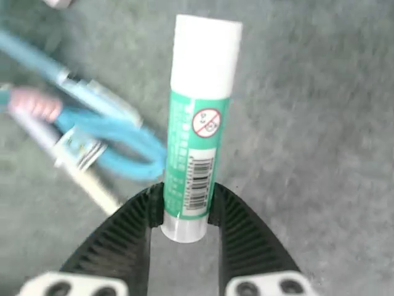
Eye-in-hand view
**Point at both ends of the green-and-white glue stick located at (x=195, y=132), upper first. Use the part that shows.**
(x=209, y=18) and (x=182, y=242)

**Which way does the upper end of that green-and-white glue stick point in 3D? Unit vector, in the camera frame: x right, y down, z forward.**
x=0.11, y=-0.87, z=-0.49

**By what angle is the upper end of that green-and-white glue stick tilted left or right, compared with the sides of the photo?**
Right by 7°

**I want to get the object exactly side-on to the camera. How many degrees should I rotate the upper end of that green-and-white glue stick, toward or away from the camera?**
Turn it away from the camera by 31°

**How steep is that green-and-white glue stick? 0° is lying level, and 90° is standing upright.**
11°

